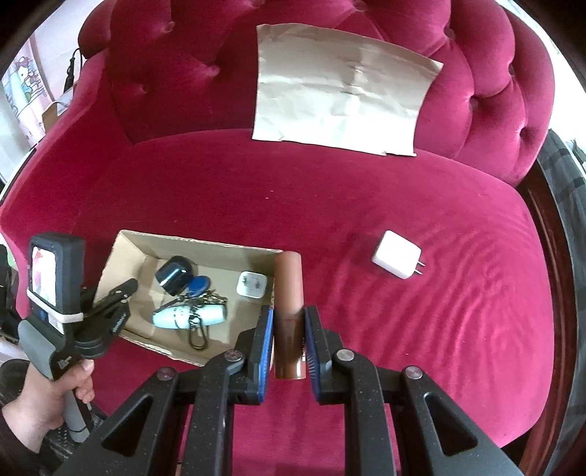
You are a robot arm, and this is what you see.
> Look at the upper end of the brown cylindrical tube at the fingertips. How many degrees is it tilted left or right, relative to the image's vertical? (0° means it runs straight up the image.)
Left by 1 degree.
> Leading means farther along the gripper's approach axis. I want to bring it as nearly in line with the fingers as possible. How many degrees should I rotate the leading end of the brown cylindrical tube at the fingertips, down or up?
Turn it down by 48 degrees.
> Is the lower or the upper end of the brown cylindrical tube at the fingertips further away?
Upper.
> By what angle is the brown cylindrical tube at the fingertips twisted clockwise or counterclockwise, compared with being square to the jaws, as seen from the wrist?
Counterclockwise by 2 degrees.
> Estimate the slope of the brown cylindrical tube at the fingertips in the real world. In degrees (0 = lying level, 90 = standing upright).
3 degrees.
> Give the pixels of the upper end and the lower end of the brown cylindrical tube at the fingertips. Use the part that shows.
287,251 and 290,379
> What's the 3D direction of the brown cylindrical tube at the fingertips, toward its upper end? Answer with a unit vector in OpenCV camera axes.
(-0.03, -0.86, 0.52)
